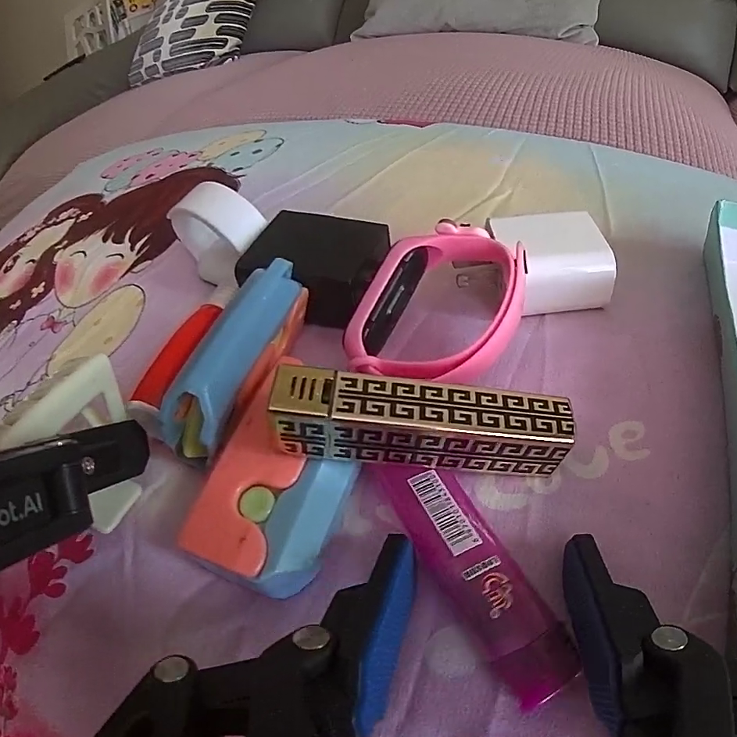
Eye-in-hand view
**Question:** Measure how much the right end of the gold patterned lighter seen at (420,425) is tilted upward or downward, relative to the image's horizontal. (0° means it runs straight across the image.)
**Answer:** down by 7°

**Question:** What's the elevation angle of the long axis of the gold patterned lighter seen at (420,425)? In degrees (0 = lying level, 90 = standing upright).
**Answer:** 16°

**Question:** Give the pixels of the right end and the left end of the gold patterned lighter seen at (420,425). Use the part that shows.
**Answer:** (574,443) and (267,407)

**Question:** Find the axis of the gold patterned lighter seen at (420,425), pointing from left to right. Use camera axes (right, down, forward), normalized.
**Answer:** [0.99, 0.13, -0.02]

